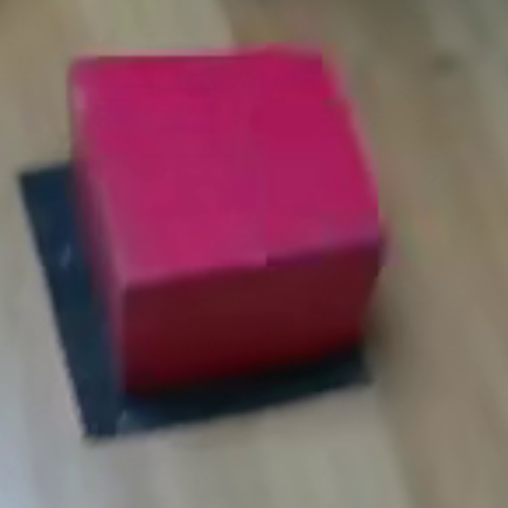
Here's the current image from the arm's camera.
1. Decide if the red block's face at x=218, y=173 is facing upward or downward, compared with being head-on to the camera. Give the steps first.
Normal (right, down, forward): x=0.10, y=-0.46, z=-0.88
Result: Upward.
